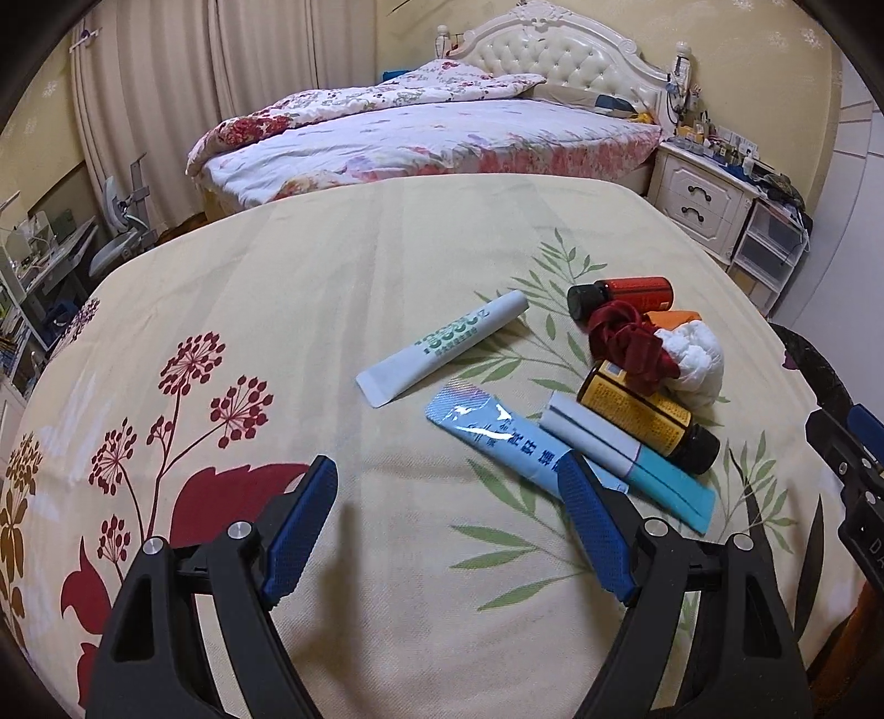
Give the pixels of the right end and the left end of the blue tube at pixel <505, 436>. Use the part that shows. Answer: <572, 480> and <437, 390>
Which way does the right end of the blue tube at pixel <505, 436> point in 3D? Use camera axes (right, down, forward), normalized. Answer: (0.69, 0.41, -0.61)
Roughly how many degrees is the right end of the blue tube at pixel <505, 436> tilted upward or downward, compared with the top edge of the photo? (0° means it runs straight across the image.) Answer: 34 deg down.
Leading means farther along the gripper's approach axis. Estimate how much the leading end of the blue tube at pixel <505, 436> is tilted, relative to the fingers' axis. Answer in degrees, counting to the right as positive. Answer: -45
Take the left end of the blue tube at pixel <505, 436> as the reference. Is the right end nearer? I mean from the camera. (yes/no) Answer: Yes.
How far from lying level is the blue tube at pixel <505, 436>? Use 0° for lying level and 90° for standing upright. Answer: 9 deg.
